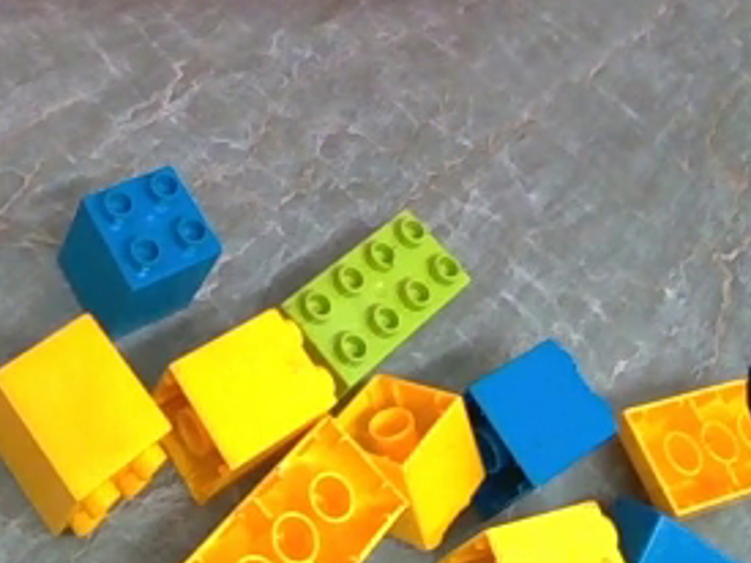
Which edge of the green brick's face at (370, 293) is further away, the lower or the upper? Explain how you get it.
Normal (right, down, forward): (0.38, -0.46, -0.80)
Result: the upper edge
